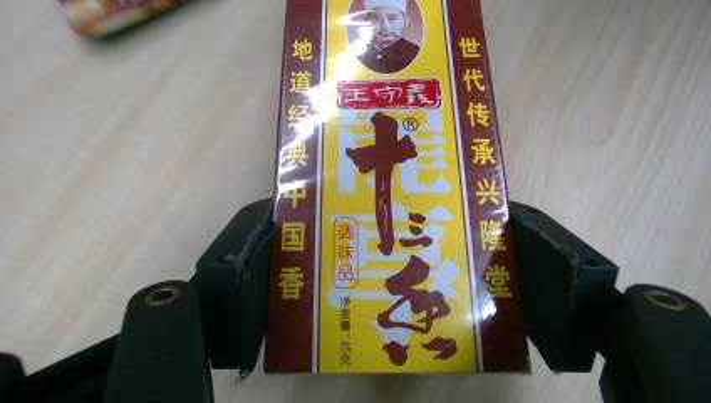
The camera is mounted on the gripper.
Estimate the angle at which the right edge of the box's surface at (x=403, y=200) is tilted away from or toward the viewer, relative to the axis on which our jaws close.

Toward by 2 deg.

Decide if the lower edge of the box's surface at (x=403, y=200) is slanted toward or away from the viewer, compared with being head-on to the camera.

Toward.

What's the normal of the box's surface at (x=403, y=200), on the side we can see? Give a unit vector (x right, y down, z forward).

x=-0.03, y=-0.31, z=-0.95

